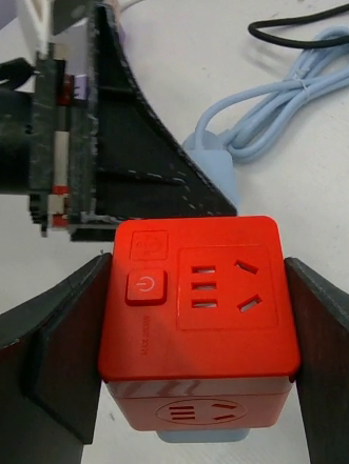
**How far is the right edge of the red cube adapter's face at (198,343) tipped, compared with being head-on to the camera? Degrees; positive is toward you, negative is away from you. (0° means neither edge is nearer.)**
1

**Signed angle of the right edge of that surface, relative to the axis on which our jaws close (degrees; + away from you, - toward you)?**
0

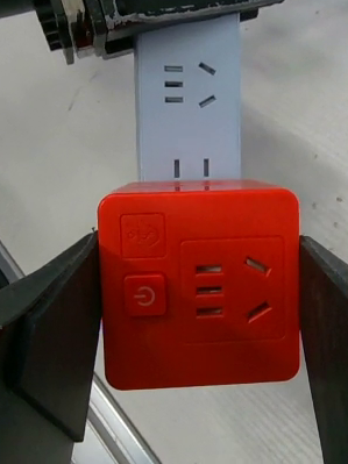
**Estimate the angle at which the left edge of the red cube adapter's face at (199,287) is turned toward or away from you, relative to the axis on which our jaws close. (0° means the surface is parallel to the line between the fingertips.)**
Toward me by 3 deg.

